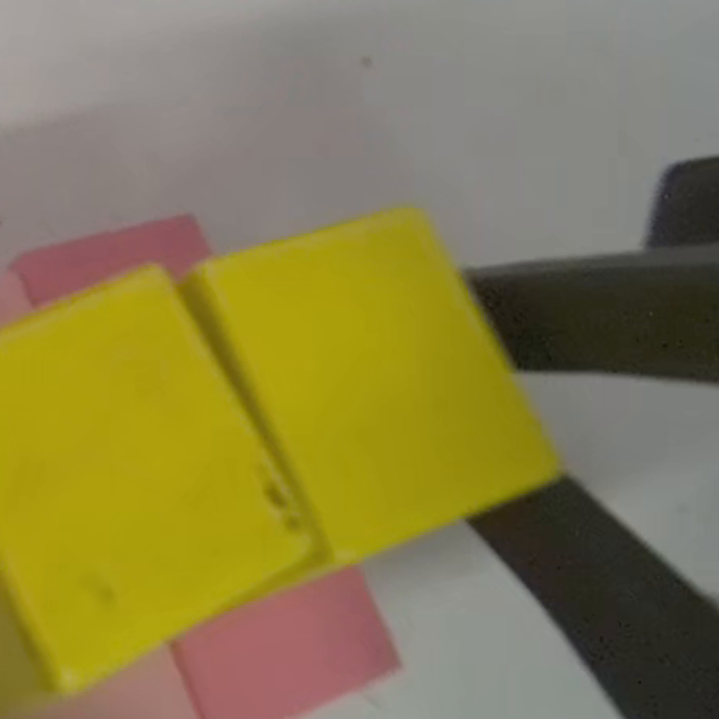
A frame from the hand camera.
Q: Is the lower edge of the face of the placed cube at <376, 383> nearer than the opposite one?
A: Yes.
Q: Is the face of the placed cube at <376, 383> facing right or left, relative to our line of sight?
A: Right.
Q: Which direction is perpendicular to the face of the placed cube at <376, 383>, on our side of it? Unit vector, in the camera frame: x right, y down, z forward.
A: (0.59, -0.38, -0.72)
